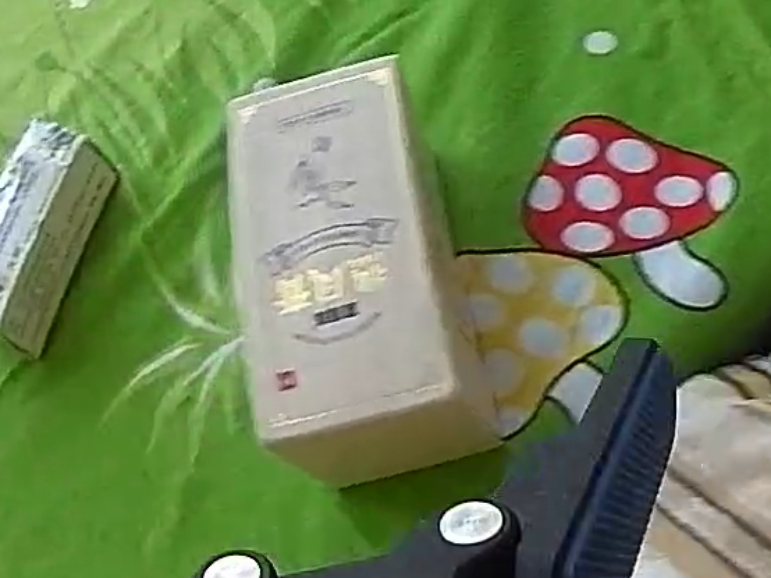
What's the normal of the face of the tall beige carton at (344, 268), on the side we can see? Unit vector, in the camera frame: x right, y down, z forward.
x=-0.30, y=-0.36, z=-0.88

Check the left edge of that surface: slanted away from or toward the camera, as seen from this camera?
Away

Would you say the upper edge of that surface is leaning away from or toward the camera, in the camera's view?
Away

